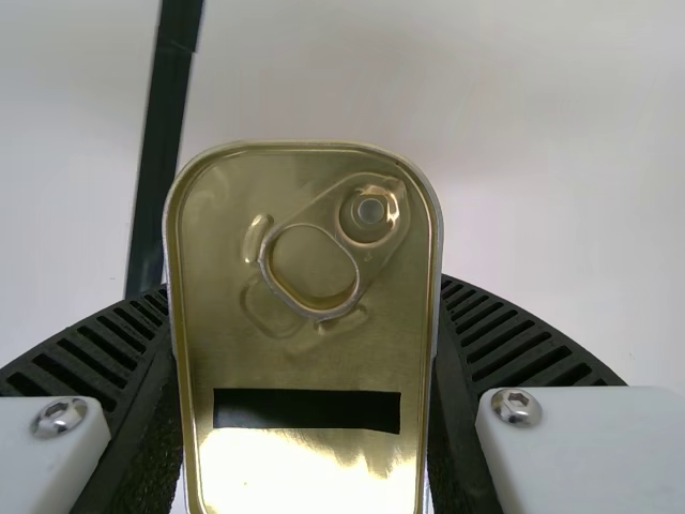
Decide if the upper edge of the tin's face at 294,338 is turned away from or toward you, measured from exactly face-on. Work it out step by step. Normal (right, down, forward): (0.00, 0.15, -0.99)
Result: toward me
